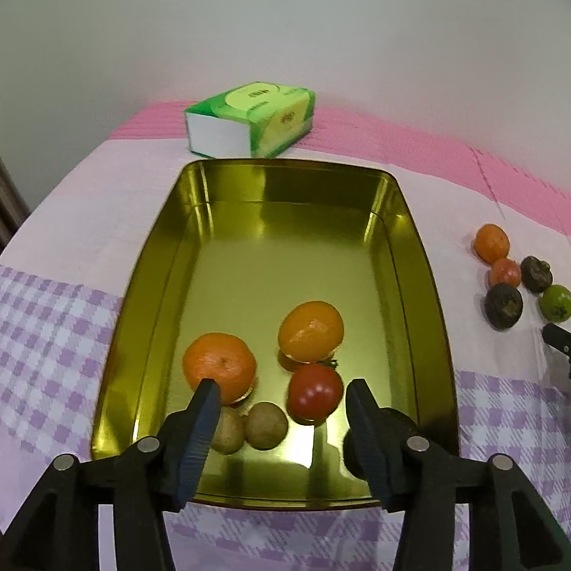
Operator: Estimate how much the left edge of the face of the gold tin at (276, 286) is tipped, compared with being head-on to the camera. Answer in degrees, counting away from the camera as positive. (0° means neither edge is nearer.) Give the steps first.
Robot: Normal (right, down, forward): x=0.05, y=-0.57, z=-0.82
Result: -1
